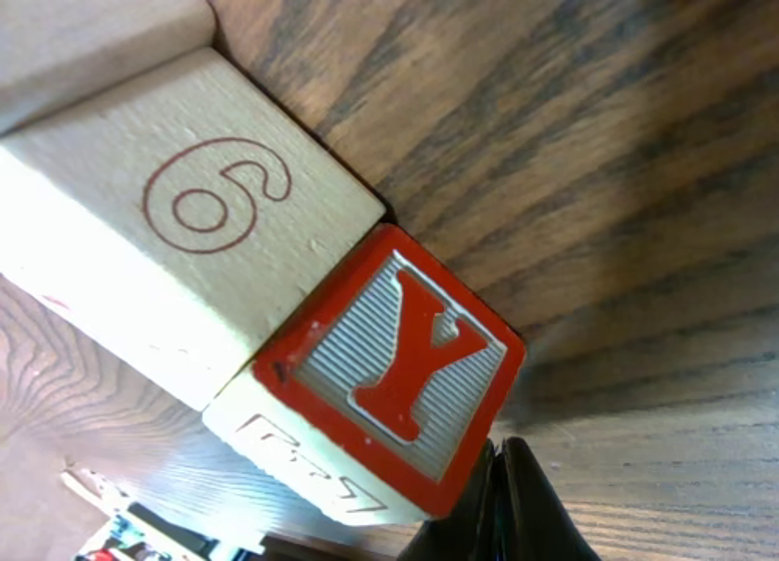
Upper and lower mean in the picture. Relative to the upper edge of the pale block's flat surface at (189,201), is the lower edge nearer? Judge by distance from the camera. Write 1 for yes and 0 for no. 1
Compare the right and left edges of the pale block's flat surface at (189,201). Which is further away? right
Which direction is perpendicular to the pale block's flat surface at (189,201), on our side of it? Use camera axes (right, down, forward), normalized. x=0.42, y=-0.33, z=-0.85
